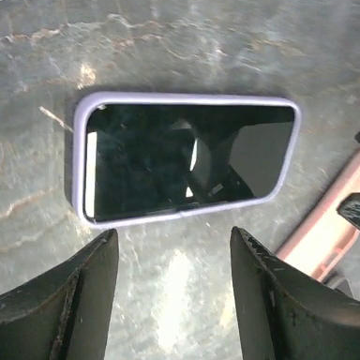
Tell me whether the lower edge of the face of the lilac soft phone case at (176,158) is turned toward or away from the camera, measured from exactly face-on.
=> Away.
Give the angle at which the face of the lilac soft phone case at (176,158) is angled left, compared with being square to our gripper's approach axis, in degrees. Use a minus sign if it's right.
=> -30
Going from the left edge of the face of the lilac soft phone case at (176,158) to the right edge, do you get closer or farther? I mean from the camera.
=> Farther.
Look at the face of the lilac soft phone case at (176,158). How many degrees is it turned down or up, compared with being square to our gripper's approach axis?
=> Up by 20 degrees.
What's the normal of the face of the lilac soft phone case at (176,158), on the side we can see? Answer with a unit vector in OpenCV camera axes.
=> (0.49, 0.42, -0.76)
